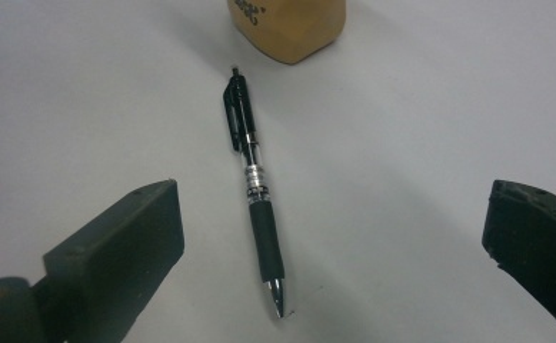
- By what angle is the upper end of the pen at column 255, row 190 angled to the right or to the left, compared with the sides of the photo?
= Left by 12°
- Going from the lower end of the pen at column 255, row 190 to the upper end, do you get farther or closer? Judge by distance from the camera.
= Farther
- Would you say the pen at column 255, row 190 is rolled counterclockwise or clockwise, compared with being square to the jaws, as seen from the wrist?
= CCW
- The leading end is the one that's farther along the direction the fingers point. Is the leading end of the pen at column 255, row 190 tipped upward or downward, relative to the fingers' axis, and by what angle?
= Up by 45°
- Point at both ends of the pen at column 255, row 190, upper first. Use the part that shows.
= column 230, row 68 and column 282, row 316
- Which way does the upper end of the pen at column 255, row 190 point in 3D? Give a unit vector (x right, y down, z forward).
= [-0.22, -0.86, 0.46]
